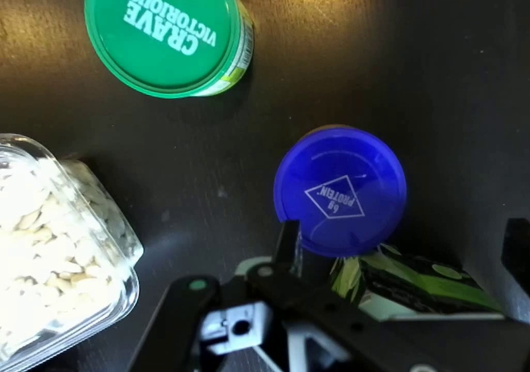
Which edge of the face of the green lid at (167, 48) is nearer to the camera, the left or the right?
right

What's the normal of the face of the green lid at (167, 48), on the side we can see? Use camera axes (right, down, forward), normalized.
[-0.12, 0.22, -0.97]

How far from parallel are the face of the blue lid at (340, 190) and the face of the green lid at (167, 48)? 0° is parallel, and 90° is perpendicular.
2°

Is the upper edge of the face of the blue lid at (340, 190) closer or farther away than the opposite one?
closer

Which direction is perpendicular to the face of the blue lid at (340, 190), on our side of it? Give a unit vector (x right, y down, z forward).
[-0.15, 0.20, -0.97]

